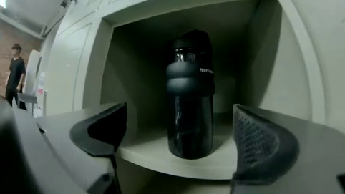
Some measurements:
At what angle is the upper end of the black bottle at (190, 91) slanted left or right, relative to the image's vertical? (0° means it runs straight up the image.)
0 deg
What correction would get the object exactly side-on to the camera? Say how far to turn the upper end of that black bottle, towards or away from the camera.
turn it 4 deg away from the camera
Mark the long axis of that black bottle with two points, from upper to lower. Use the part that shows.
(189, 30) and (190, 159)
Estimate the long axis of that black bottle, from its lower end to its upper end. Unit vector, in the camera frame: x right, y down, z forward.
x=0.01, y=-0.99, z=-0.10
